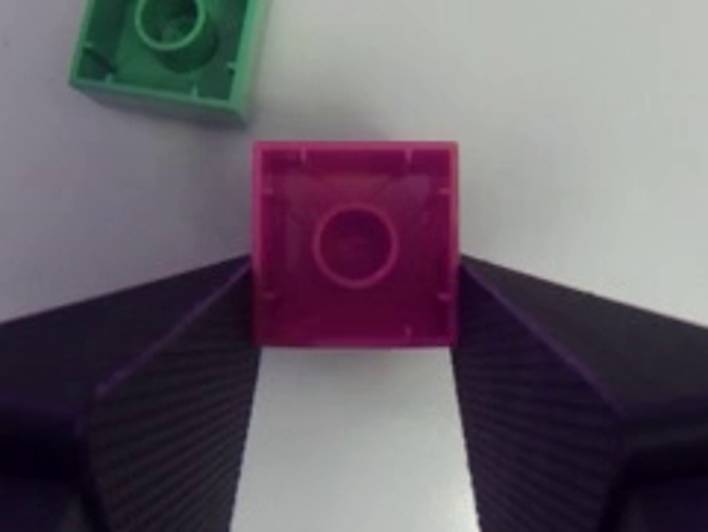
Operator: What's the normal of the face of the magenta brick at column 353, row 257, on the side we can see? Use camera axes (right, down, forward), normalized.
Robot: (-0.01, 0.05, -1.00)
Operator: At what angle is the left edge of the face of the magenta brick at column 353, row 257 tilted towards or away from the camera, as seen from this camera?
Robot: away by 1°
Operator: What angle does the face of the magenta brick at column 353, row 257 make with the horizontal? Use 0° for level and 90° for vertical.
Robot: 3°
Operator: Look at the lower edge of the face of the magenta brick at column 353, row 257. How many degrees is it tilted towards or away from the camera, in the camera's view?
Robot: away by 2°
